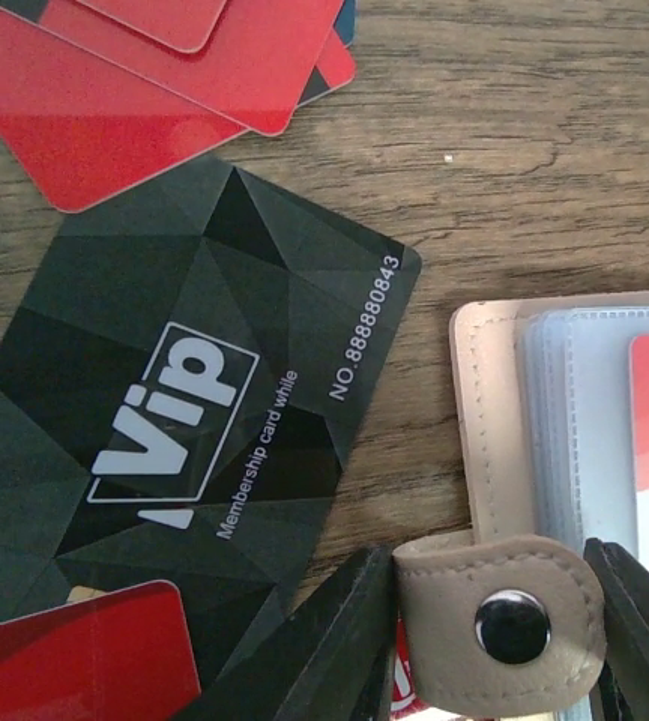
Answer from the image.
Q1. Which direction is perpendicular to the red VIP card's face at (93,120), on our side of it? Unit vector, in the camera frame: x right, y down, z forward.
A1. [0.07, -0.01, -1.00]

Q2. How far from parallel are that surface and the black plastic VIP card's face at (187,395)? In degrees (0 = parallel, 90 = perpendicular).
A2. 3 degrees.

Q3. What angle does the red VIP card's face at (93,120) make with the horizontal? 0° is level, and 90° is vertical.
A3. 2 degrees.

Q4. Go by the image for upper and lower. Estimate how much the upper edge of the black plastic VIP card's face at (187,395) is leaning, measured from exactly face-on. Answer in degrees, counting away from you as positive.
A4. 0

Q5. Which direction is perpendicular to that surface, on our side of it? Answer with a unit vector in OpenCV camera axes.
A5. [0.07, -0.05, -1.00]

